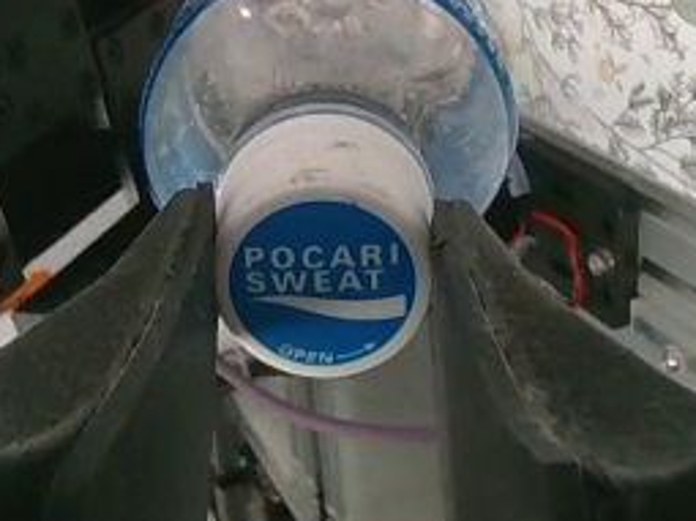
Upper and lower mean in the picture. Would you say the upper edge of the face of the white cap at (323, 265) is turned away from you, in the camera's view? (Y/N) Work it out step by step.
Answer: Normal (right, down, forward): x=0.02, y=0.41, z=-0.91
Result: N
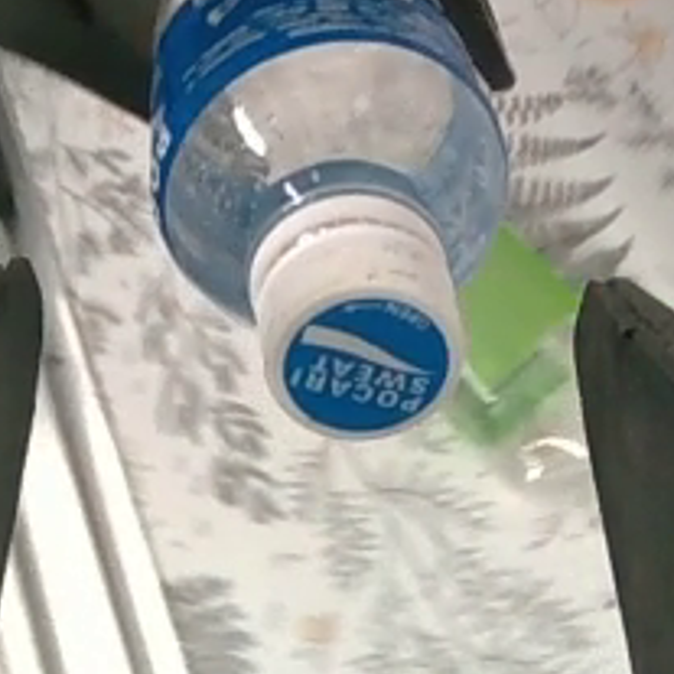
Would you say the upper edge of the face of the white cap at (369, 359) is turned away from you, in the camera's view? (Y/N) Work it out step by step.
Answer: Normal (right, down, forward): x=0.08, y=0.55, z=-0.83
Result: N
